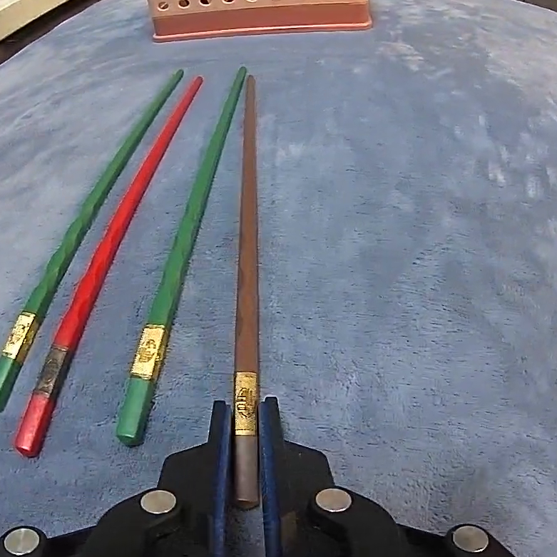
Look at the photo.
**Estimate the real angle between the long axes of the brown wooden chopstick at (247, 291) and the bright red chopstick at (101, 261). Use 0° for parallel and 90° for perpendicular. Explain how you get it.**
Ends: upper (250, 75); lower (245, 508)
Axis, lower to upper (right, down, forward): [-0.03, -0.76, 0.65]
Other ends: upper (200, 76); lower (23, 455)
Other axis, lower to upper: [0.12, -0.77, 0.63]
Result: 9 degrees

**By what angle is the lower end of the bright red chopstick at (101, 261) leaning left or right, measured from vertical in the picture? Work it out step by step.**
Ends: lower (23, 455); upper (200, 76)
Result: Left by 25 degrees

